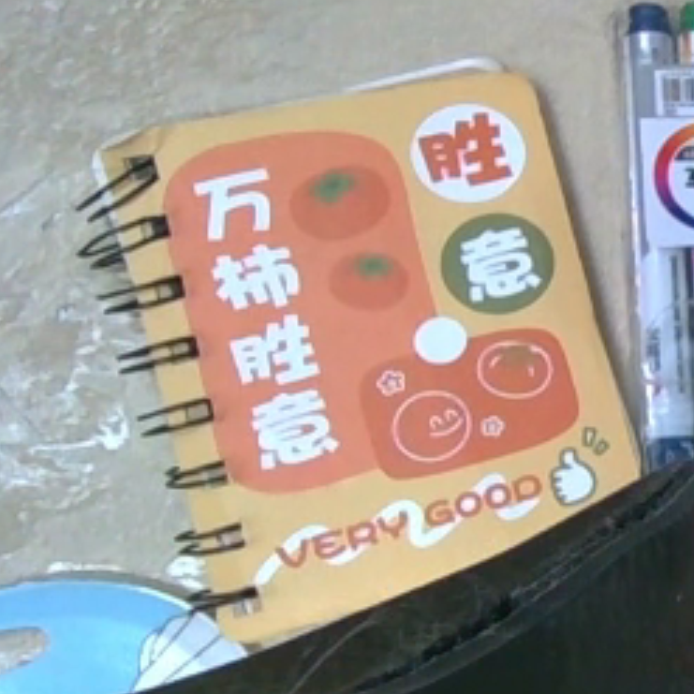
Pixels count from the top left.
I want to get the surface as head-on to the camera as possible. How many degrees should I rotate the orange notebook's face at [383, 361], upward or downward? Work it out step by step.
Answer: Normal (right, down, forward): [-0.21, -0.15, -0.97]
Result: Turn it down by 8°
